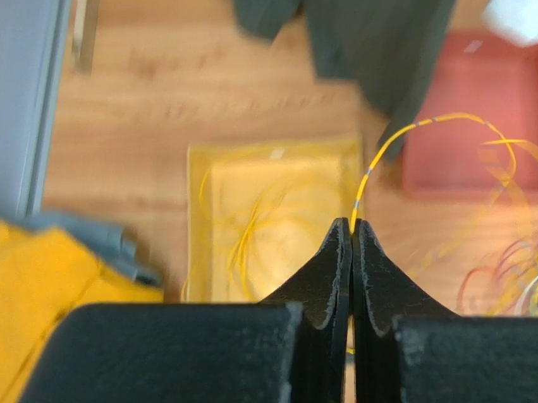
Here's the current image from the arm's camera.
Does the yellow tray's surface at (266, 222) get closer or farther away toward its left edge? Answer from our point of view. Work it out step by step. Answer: Normal (right, down, forward): (-0.14, -0.20, -0.97)
Result: farther away
